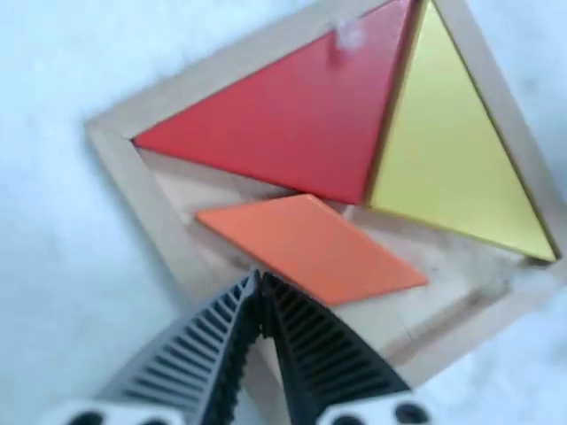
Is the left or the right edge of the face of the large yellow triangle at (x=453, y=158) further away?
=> Right
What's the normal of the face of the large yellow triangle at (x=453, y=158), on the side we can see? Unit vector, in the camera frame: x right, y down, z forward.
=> [0.17, 0.02, -0.99]
